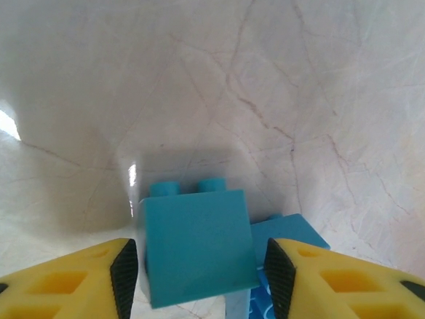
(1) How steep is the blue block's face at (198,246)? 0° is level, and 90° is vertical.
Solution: 48°
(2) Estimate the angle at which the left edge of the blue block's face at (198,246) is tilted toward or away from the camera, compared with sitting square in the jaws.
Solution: toward by 15°
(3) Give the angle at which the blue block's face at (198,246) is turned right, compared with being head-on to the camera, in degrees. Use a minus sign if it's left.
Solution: 14
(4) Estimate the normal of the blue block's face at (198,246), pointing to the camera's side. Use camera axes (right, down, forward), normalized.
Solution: [0.29, -0.28, -0.92]
